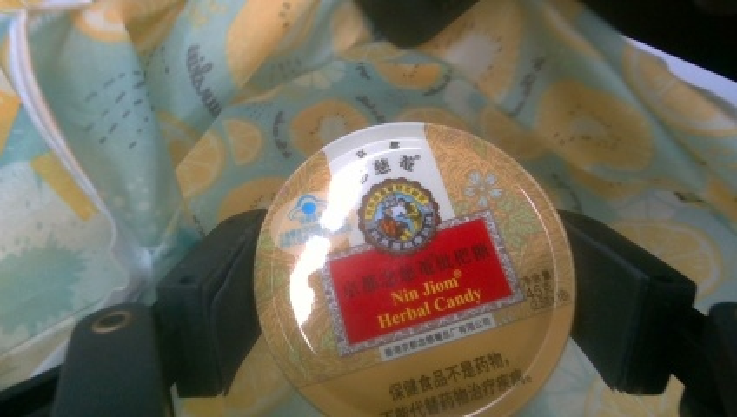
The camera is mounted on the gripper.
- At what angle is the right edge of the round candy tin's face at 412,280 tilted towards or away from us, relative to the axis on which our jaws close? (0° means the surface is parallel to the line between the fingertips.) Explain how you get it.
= Normal (right, down, forward): [0.00, -0.20, -0.98]
Line between the fingertips: [1.00, 0.00, 0.00]
Result: 0 degrees
